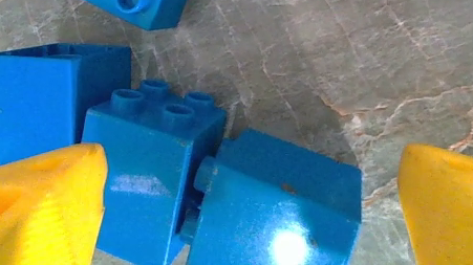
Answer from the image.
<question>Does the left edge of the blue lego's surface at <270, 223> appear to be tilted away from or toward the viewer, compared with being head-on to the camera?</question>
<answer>Away</answer>
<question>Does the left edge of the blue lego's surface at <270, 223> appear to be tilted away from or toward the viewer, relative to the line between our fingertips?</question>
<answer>Away</answer>
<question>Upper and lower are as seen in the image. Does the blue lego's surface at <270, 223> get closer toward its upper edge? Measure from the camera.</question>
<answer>Yes</answer>
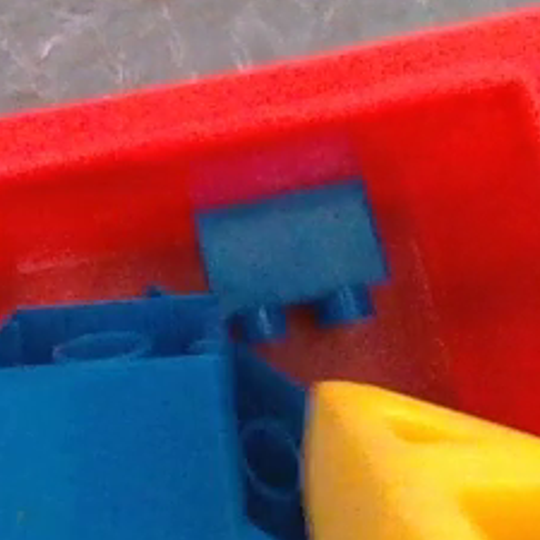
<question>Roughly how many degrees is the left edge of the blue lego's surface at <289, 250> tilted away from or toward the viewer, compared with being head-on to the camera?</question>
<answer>4 degrees toward</answer>
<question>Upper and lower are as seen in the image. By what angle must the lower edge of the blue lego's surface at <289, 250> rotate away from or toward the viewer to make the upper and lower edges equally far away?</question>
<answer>Turn it 5 degrees away from the viewer</answer>
